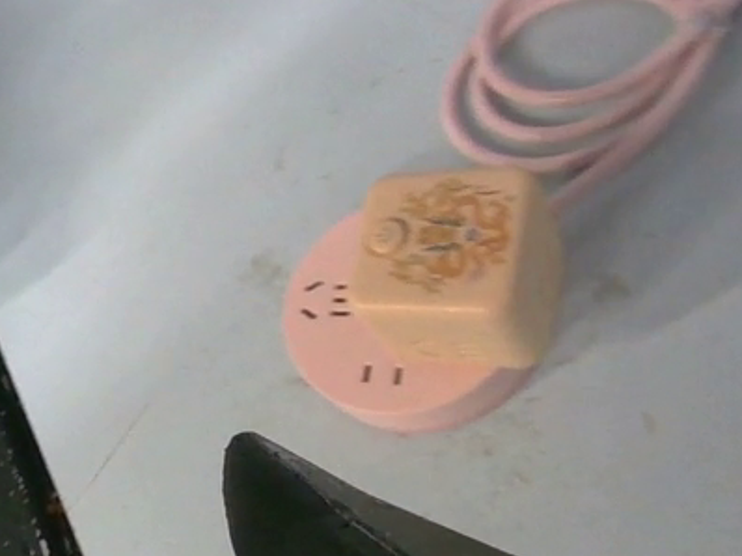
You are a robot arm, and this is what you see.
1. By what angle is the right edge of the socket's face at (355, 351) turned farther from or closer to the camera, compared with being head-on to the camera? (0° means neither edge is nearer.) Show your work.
Normal (right, down, forward): x=-0.30, y=-0.40, z=-0.87
Result: 19° closer to the camera.
